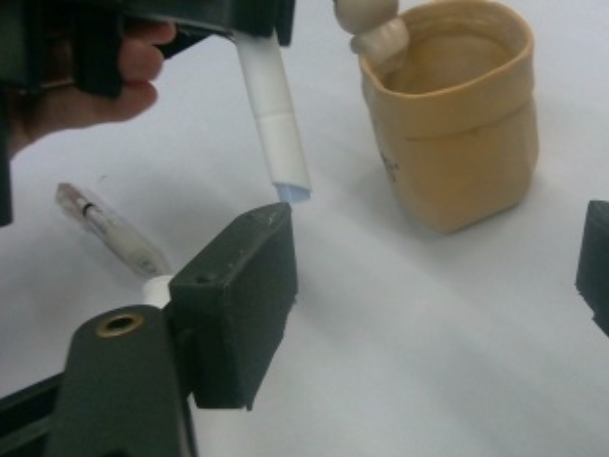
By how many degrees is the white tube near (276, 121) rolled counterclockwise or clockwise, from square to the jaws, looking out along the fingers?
counterclockwise by 12 deg
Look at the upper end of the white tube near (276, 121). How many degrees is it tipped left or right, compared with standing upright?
right by 17 deg
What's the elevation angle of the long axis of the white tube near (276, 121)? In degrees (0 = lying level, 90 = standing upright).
52 deg
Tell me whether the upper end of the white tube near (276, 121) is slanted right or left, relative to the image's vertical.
left
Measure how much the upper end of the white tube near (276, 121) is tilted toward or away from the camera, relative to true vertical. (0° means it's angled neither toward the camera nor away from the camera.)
away by 35 deg
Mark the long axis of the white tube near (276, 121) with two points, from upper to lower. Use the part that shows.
(254, 31) and (295, 201)
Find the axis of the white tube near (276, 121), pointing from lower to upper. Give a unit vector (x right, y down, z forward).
(-0.23, -0.96, -0.13)
